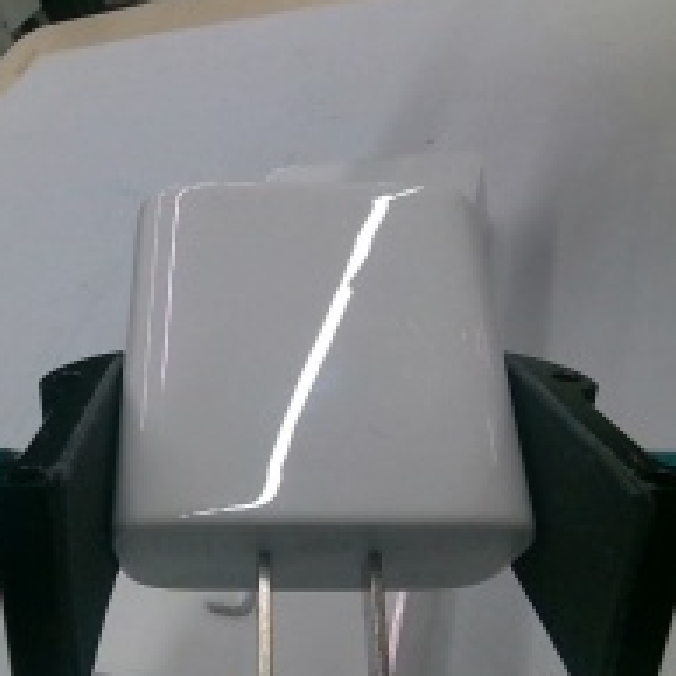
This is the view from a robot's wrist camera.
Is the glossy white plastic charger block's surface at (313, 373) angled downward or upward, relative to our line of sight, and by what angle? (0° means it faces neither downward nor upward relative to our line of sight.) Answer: Up by 30°
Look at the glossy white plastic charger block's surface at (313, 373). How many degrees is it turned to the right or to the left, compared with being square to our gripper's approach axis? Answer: Left by 2°
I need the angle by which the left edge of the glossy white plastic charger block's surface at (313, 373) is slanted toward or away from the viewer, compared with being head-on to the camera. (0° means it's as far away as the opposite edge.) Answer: Toward by 4°
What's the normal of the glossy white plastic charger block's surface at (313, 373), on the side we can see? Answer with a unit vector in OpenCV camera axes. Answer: x=0.08, y=-0.54, z=-0.84
